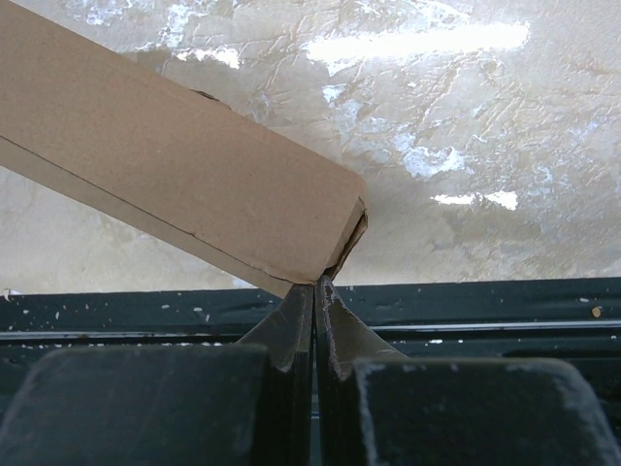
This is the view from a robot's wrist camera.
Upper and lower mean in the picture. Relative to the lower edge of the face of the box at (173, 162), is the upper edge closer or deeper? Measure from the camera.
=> Deeper
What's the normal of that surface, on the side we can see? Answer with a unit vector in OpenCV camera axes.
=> [0.16, -0.24, -0.96]
